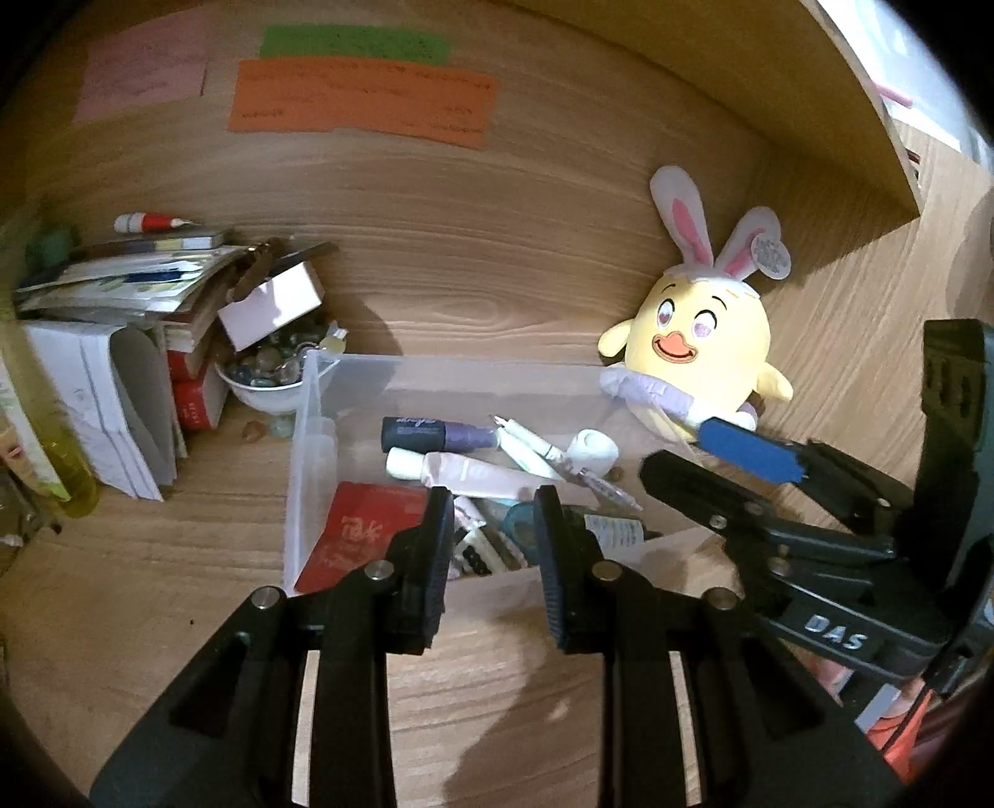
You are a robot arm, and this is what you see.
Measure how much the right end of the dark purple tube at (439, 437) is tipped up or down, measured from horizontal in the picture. 4° down
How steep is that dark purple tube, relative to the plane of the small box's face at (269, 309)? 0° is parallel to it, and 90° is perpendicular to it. 0°
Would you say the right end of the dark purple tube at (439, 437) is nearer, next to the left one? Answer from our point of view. nope
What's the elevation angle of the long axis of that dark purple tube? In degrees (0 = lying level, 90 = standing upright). 9°
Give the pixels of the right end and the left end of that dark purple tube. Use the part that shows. (498, 440) and (380, 432)
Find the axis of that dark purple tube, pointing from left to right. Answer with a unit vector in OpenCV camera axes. (0.88, 0.10, 0.47)
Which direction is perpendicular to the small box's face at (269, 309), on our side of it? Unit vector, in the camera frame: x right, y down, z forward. (0.39, 0.40, -0.83)
